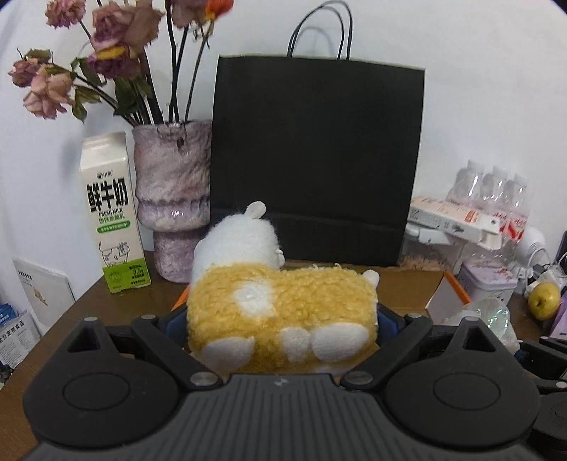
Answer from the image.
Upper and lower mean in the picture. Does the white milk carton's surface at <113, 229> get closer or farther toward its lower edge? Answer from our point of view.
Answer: farther
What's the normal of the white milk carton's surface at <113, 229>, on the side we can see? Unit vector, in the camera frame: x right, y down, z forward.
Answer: (0.53, 0.34, -0.78)
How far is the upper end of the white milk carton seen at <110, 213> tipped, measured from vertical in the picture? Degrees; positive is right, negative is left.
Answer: -11
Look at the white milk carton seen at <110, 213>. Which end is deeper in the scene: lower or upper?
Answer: lower
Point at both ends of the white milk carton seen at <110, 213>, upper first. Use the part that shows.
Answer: <100, 135> and <131, 290>
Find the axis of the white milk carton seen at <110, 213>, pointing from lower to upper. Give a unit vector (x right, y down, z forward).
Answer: (0.00, -0.93, -0.38)
